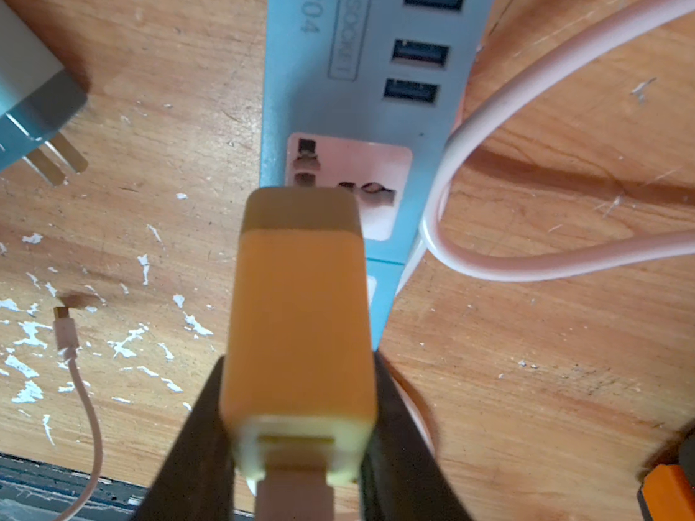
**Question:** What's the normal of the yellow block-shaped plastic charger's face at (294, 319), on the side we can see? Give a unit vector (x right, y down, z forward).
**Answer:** (0.03, -0.42, -0.91)

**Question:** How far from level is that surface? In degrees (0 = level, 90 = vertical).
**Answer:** 74 degrees.

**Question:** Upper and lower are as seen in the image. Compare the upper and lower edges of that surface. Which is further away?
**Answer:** Upper.

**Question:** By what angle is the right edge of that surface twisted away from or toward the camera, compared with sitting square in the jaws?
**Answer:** Toward by 4 degrees.

